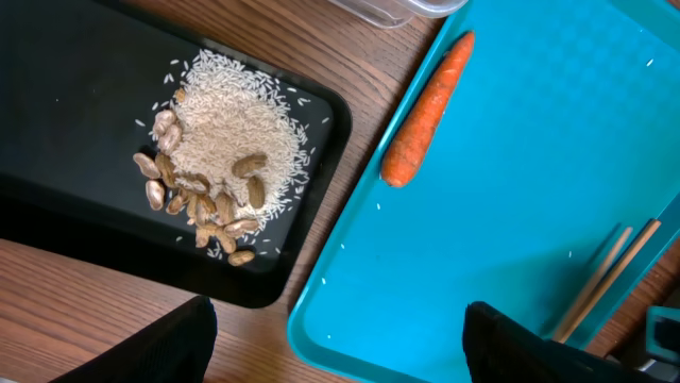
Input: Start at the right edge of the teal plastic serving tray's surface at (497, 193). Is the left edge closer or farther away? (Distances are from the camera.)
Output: Closer.
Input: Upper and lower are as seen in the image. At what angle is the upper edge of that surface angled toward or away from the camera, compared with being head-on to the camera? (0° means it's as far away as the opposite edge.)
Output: 21 degrees toward the camera.
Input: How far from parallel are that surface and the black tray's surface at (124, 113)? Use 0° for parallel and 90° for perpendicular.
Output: 1 degree.
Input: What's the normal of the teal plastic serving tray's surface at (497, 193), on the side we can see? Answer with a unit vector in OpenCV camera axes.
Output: x=0.08, y=0.32, z=-0.94
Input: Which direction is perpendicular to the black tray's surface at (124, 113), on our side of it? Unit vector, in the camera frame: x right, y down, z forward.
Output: x=0.06, y=0.30, z=-0.95
